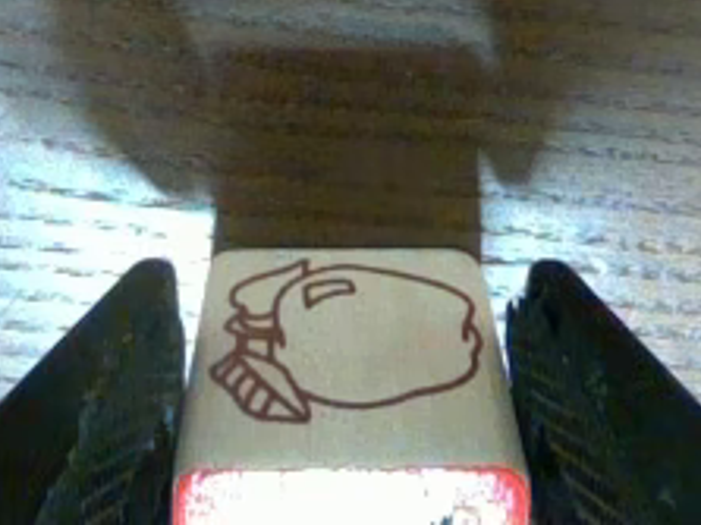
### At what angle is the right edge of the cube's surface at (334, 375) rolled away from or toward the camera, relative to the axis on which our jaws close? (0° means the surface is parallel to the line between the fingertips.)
2 degrees toward

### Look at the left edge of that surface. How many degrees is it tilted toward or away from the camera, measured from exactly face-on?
2 degrees away

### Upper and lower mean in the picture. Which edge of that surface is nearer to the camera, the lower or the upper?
lower

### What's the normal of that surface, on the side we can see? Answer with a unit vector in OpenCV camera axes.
[-0.02, -0.79, -0.61]

